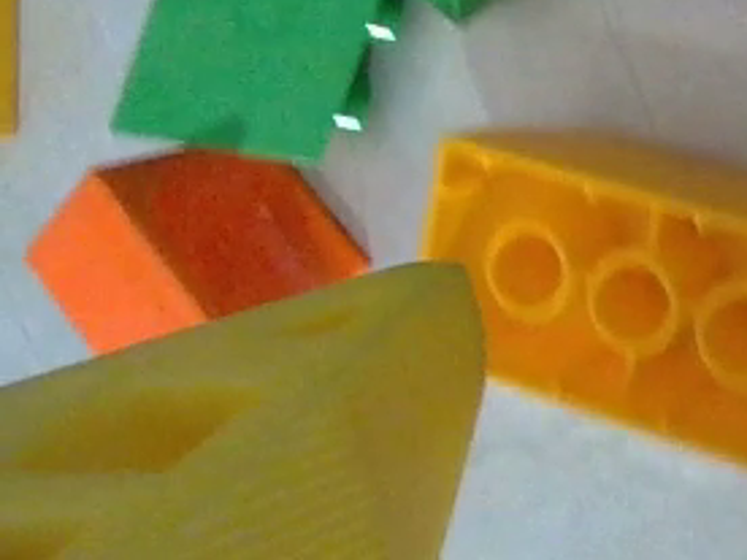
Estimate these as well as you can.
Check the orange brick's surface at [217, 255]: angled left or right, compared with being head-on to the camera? Right
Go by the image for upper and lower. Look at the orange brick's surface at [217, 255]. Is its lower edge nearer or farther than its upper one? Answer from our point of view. Nearer
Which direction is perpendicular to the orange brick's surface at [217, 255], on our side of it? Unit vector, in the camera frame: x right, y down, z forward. [0.51, -0.57, -0.64]
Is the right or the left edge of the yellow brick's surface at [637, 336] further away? Left
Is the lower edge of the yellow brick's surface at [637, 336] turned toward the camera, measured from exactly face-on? Nope
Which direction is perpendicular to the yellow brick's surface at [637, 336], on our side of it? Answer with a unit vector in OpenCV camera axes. [-0.62, 0.21, -0.76]
